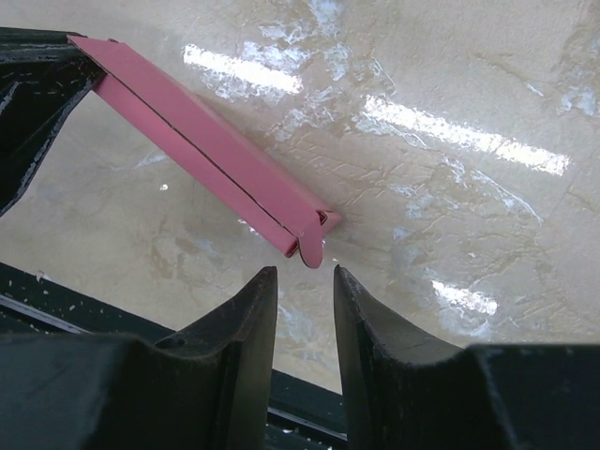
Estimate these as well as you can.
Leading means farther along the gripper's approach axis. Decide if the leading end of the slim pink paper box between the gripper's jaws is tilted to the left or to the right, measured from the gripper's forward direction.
Left
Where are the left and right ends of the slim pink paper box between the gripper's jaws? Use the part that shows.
75,31 and 330,252
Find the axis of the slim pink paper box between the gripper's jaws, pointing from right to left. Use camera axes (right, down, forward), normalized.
x=-0.75, y=-0.65, z=0.05
